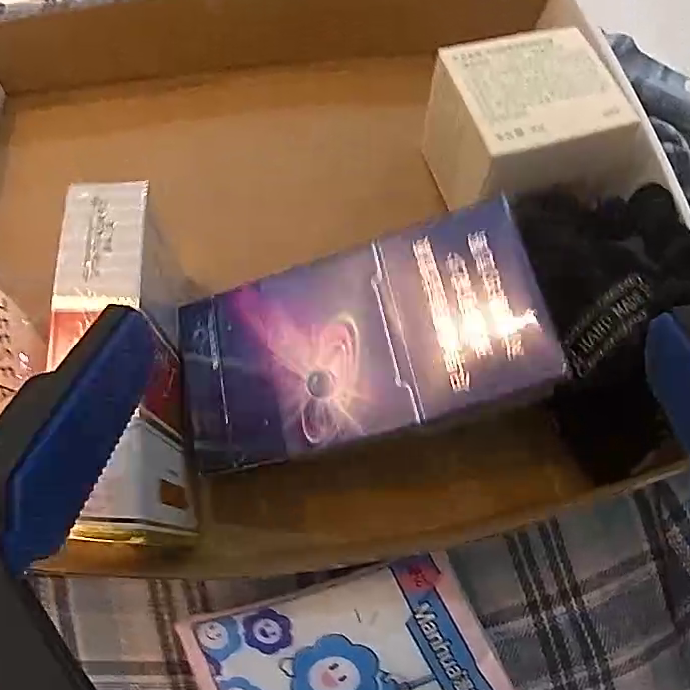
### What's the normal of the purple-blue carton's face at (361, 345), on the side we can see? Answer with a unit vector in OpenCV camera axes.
[-0.37, -0.21, -0.91]

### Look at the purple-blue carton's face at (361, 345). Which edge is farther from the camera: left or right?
the left edge

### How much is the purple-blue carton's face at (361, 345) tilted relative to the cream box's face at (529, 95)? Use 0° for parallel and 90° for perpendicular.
22°

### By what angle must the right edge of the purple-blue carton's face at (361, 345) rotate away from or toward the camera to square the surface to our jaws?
turn it 18° away from the camera

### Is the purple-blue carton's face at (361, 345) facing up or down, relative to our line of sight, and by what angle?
13° up

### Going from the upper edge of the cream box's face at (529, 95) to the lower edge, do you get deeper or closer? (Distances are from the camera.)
closer

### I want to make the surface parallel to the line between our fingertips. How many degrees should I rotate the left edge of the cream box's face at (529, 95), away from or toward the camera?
turn it 4° away from the camera

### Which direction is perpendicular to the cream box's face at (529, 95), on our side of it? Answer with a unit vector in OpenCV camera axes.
[0.01, -0.28, -0.96]

